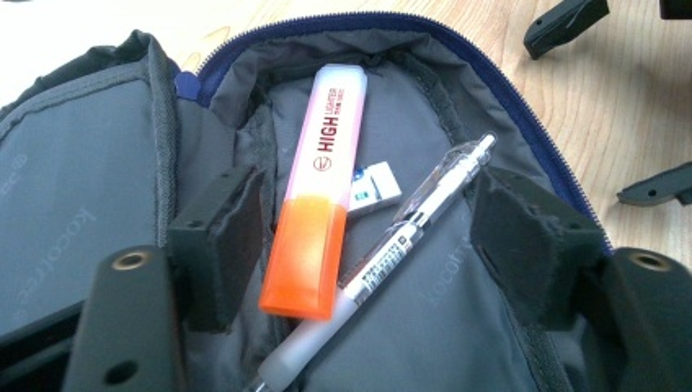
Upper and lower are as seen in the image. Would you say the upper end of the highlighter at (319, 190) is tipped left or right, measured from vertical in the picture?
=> right
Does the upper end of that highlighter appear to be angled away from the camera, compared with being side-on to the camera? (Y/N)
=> Y
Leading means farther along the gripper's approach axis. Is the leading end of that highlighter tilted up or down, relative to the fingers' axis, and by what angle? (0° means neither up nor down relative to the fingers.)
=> 42 degrees up
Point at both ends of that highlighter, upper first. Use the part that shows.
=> (343, 62) and (295, 317)
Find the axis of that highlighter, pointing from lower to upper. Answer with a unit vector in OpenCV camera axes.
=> [0.12, -0.86, 0.50]
